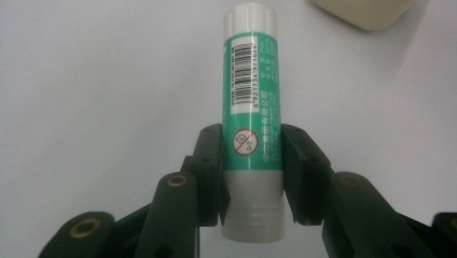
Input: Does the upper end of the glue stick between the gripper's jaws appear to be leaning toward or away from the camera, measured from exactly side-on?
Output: Away from the camera.
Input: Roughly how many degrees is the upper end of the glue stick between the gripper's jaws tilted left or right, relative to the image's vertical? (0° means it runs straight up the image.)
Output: Left by 1°.
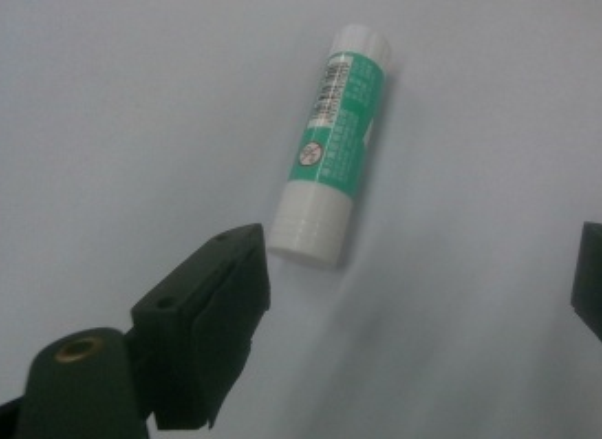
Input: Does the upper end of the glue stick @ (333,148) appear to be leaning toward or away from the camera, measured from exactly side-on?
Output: Away from the camera.
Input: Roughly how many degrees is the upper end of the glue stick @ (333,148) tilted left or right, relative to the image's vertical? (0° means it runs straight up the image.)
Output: Right by 15°.
